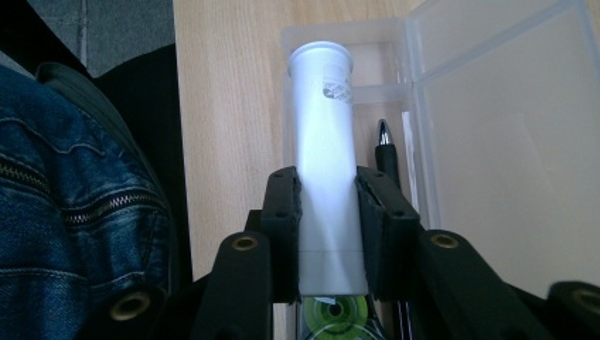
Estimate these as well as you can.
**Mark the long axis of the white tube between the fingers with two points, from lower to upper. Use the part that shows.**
[330, 296] and [324, 41]

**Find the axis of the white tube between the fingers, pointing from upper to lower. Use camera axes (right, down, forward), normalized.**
(-0.01, 0.95, -0.32)

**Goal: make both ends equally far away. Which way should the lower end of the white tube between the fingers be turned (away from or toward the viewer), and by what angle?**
Turn it away from the viewer by 22°.

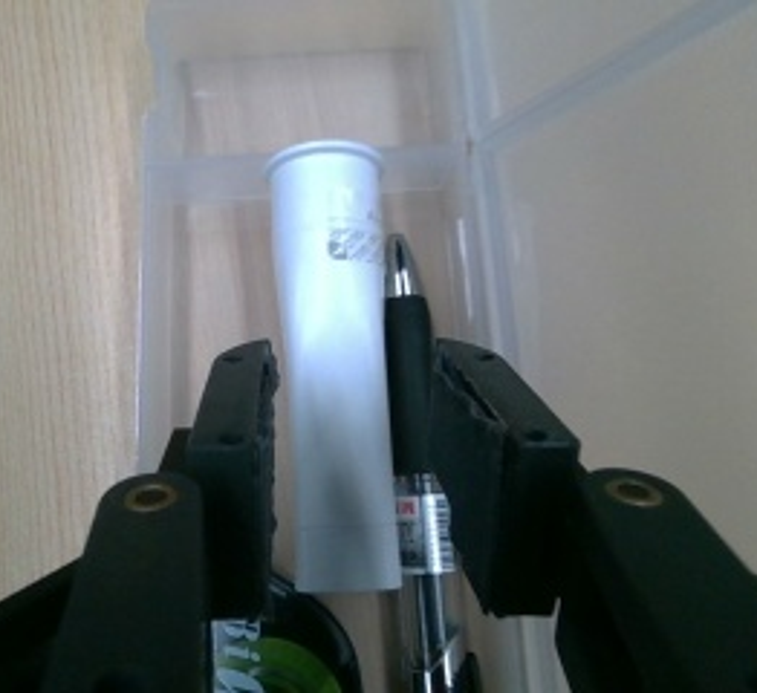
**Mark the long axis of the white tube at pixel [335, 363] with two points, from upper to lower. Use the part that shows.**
[323, 141] and [348, 589]

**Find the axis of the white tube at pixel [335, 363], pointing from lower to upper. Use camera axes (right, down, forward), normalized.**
(-0.06, -0.99, 0.14)

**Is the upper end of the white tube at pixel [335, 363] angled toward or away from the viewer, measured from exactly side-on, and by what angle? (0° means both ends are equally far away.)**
Away by 8°.

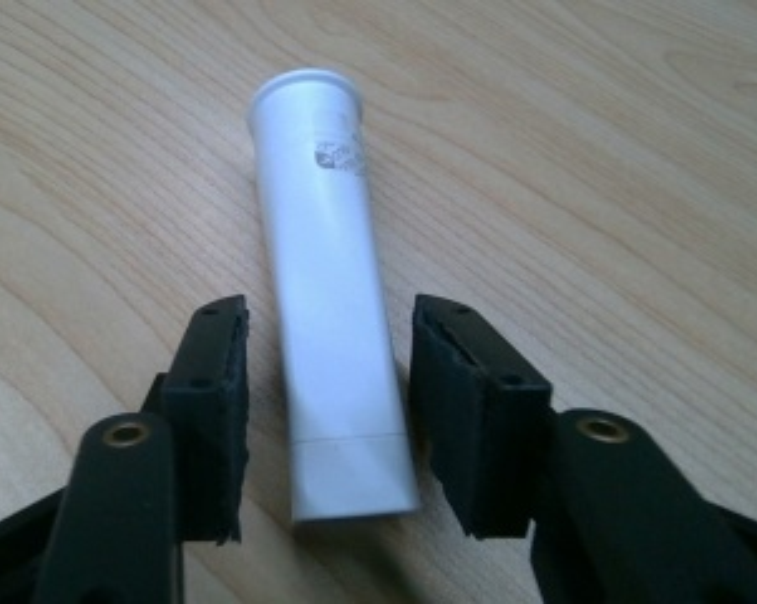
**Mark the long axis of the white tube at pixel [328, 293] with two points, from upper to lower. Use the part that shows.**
[299, 70] and [356, 516]

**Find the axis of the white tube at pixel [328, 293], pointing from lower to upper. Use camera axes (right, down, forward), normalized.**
(-0.15, -0.91, 0.38)

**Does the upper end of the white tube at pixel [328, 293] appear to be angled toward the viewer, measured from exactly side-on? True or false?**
False.

